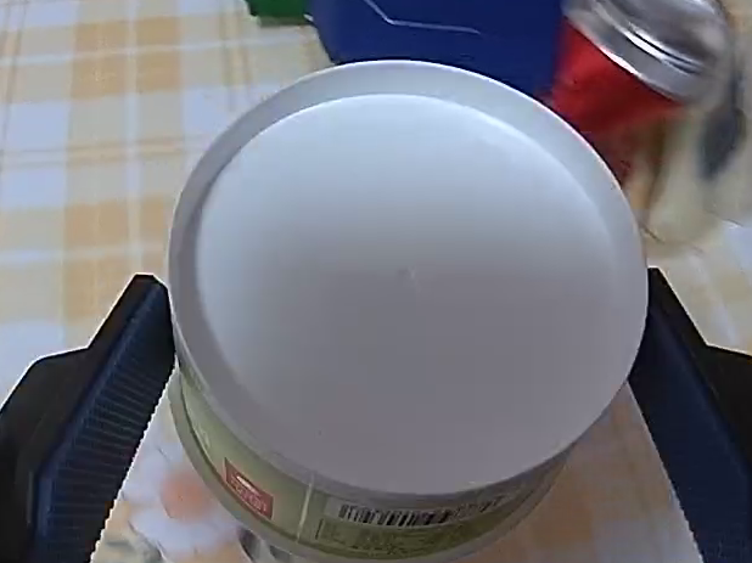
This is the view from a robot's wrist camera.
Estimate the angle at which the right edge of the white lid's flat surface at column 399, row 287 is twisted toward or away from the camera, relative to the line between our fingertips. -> 4° away
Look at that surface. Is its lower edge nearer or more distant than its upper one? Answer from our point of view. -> nearer
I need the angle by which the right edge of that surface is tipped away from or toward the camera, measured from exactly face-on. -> 6° away
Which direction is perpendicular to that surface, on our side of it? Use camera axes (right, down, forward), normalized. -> [0.07, -0.35, -0.93]
